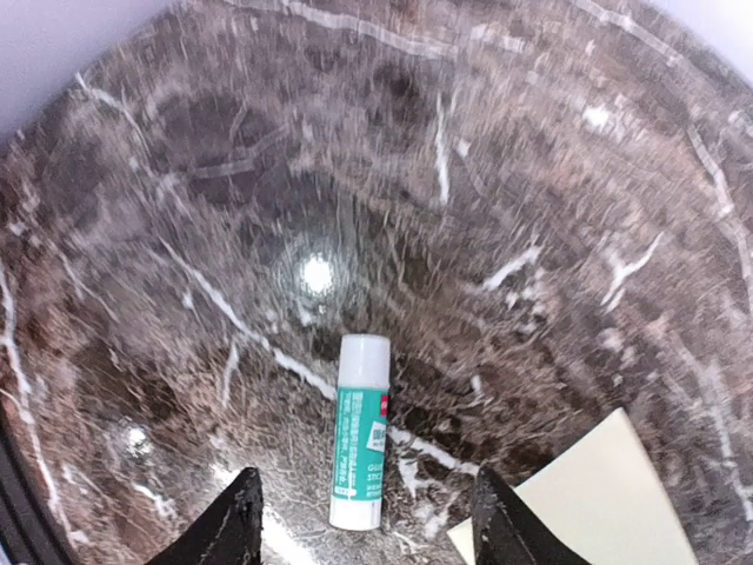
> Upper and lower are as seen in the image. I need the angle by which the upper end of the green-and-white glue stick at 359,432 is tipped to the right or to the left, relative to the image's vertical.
to the right by 5°
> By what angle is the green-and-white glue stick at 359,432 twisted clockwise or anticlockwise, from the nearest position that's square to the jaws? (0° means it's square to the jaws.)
clockwise by 6°
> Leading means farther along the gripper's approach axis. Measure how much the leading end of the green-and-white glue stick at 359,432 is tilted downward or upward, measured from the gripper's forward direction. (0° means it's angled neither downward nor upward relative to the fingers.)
upward by 48°
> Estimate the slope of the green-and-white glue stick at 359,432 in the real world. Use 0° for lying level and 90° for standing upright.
1°
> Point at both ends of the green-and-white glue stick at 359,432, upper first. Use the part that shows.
367,335 and 352,529
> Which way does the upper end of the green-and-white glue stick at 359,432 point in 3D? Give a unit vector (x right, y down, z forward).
x=0.07, y=-0.95, z=0.29
